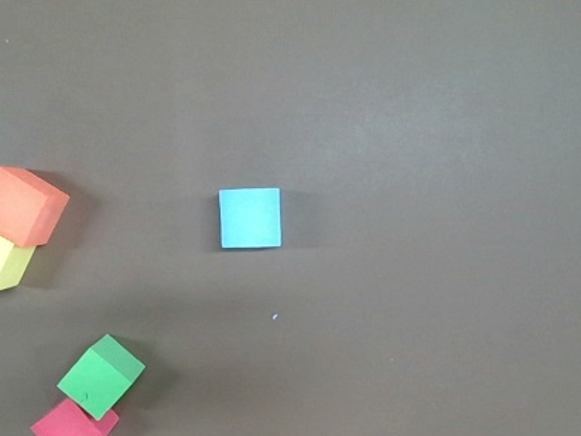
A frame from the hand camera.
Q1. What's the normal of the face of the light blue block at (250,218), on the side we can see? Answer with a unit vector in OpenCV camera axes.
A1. [0.01, 0.00, -1.00]

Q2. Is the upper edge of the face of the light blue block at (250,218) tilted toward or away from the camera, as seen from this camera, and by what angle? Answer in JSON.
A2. {"direction": "none", "degrees": 0}

